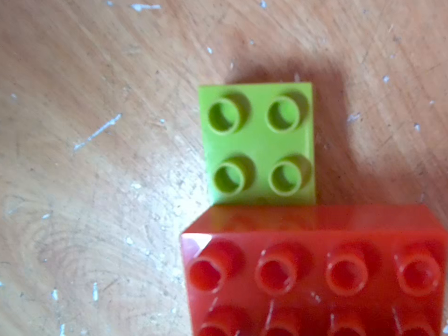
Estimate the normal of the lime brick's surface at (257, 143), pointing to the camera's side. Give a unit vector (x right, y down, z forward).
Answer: [-0.32, 0.16, -0.93]
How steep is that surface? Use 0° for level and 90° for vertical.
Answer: 2°.
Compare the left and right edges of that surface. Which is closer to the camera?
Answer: Right.
